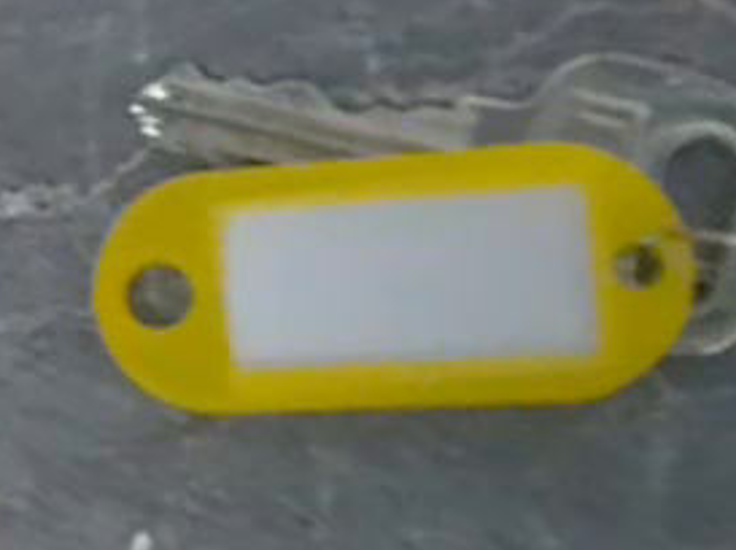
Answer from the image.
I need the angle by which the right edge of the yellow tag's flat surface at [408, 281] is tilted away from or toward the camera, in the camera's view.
3 degrees away
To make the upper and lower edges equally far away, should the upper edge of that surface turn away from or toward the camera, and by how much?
turn it 7 degrees toward the camera
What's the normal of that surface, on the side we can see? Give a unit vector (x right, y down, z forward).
x=0.03, y=-0.12, z=-0.99
